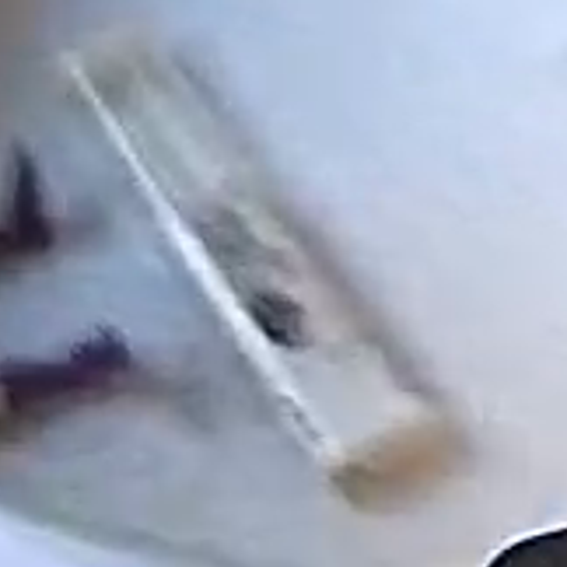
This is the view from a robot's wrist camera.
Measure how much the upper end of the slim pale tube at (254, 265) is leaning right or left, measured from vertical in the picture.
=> Left by 35°.
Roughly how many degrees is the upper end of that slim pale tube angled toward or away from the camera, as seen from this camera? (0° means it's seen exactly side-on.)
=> Away from the camera by 31°.
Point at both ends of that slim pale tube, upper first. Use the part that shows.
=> (103, 37) and (414, 486)
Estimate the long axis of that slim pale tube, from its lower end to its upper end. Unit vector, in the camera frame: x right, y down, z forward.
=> x=-0.50, y=-0.70, z=0.50
